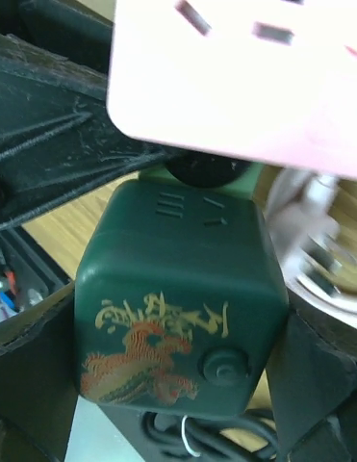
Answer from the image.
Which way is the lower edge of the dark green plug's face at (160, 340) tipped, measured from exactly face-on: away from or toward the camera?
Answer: Away.
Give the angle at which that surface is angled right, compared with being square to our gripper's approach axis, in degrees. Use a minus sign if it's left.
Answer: -1
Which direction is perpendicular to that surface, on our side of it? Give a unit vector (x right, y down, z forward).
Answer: [-0.04, 0.43, -0.90]
